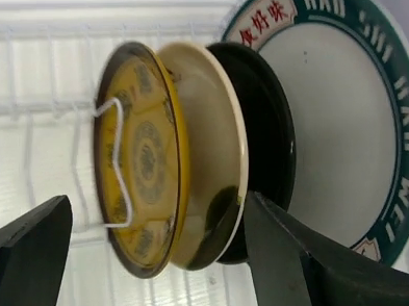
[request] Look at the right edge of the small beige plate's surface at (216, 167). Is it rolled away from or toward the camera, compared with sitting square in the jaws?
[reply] toward the camera
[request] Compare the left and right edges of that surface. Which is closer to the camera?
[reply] the right edge
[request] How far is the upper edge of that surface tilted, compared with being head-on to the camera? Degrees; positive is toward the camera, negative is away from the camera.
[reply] 3
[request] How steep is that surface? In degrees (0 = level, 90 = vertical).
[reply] 67°
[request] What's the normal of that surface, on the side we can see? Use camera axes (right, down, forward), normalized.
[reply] (-0.76, 0.01, -0.65)
